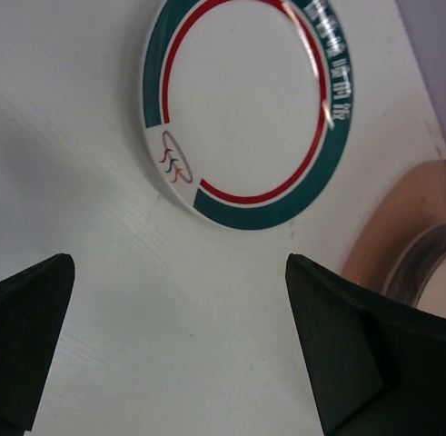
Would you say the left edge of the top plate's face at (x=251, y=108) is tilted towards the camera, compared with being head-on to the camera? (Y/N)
Y
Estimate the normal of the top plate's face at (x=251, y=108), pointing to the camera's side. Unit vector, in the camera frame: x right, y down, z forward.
(0.55, 0.16, -0.82)
